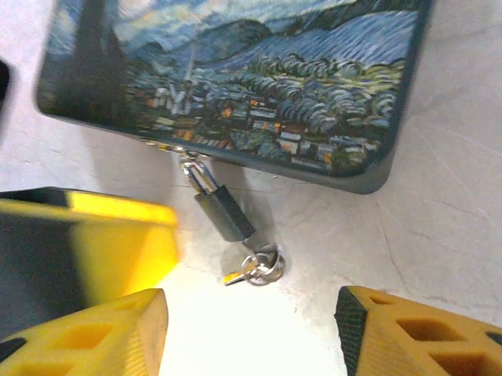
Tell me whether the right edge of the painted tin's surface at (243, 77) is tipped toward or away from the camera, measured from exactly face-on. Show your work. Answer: Normal (right, down, forward): x=-0.42, y=-0.11, z=-0.90
Result: toward
